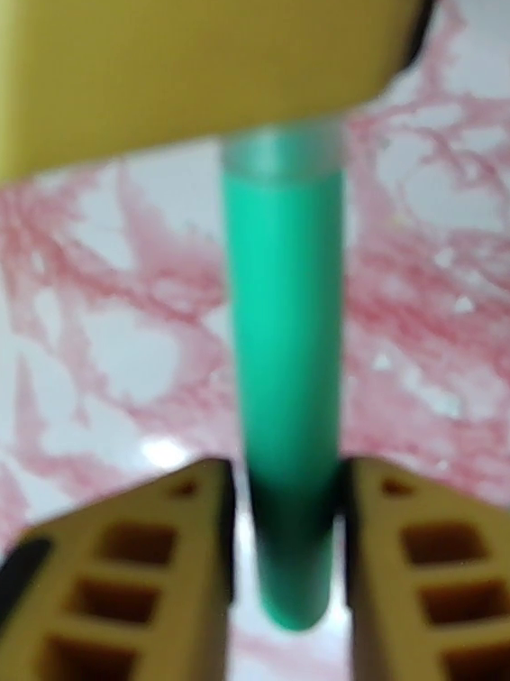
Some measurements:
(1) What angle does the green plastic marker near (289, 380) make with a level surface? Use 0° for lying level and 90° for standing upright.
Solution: 29°
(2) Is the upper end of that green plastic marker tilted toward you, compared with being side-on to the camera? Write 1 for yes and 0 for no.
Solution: 1
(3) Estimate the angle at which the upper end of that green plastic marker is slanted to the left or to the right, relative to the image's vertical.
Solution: left by 1°
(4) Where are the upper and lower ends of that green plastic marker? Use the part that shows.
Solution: (284, 119) and (295, 629)
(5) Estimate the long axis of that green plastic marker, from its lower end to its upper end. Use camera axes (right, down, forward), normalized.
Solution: x=-0.04, y=-0.90, z=-0.44
